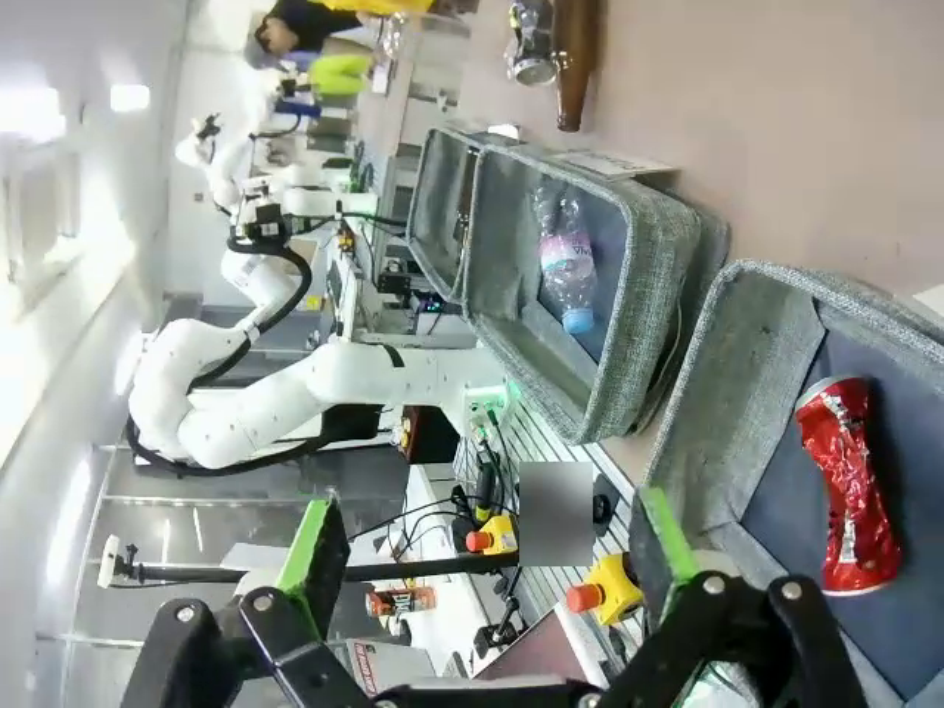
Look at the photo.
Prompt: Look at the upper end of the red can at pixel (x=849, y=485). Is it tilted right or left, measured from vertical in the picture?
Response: Left

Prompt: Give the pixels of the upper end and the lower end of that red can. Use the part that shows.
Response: (x=820, y=381) and (x=869, y=591)

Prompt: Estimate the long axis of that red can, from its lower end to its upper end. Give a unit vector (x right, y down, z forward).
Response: [-0.12, -0.91, 0.40]

